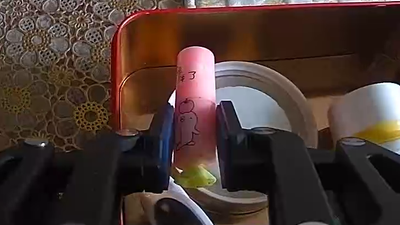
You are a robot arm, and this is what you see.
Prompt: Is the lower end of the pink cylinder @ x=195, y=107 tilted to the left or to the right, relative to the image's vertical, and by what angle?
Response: to the right by 2 deg

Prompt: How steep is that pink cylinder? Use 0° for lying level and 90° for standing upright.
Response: 1 deg

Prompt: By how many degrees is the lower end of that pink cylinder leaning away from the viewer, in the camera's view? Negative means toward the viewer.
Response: -28

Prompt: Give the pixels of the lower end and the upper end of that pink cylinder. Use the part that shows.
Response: x=197, y=168 and x=194, y=47

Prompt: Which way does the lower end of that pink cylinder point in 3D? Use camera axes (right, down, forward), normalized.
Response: x=0.03, y=0.89, z=-0.45

